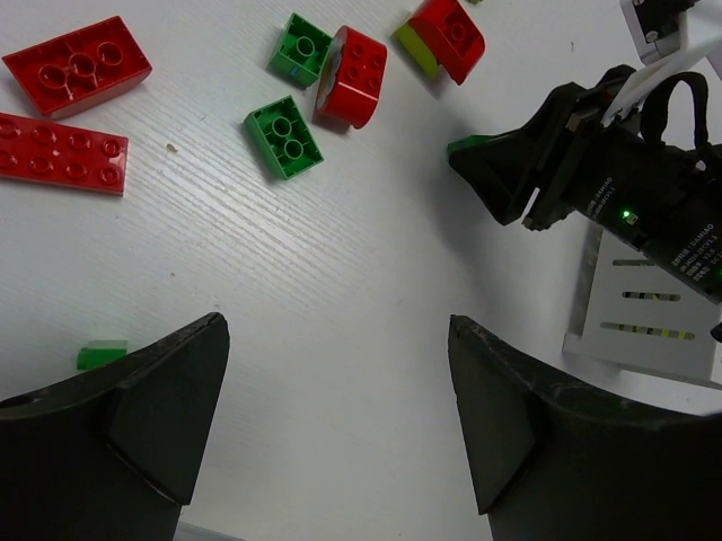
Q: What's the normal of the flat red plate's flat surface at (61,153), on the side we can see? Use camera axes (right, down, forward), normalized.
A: x=0.49, y=0.12, z=-0.86
